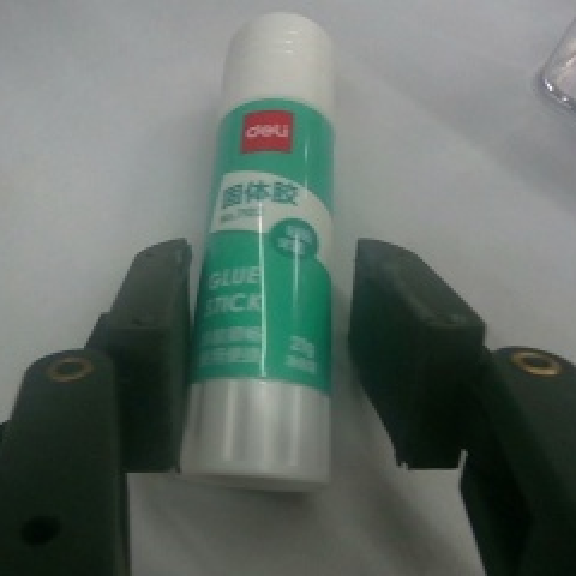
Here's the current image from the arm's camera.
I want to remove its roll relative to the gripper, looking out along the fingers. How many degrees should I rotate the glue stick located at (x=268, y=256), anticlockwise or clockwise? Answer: Turn it 4 degrees anticlockwise
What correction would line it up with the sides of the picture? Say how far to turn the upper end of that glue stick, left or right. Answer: Turn it 2 degrees left
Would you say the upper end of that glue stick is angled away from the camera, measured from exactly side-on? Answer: Yep
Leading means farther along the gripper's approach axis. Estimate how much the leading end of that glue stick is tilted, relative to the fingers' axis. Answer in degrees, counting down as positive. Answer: -50
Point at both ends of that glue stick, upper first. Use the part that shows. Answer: (x=277, y=13) and (x=260, y=487)
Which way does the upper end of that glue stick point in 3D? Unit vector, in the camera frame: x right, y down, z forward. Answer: (0.02, -0.93, 0.37)
